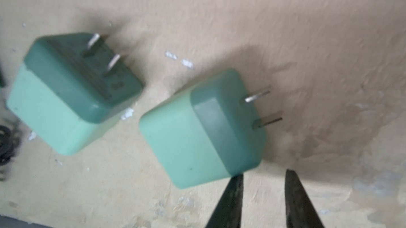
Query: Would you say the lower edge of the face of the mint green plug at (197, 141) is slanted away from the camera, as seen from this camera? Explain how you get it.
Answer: Normal (right, down, forward): [-0.42, 0.41, -0.81]
Result: Yep.
